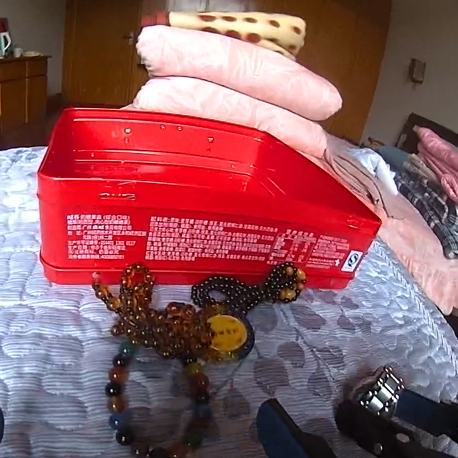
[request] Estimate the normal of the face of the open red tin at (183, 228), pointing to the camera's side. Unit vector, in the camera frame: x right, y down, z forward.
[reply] x=0.34, y=0.53, z=-0.78
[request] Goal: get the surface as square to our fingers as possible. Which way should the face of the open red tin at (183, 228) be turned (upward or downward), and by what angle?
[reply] Turn it upward by 32°.
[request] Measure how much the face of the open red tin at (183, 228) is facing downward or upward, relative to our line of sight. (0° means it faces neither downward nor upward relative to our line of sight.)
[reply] Downward by 33°.
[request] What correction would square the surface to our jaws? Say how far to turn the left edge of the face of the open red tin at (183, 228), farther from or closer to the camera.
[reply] Turn it farther from the camera by 6°.
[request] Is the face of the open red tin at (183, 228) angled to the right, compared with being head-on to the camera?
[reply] Yes.
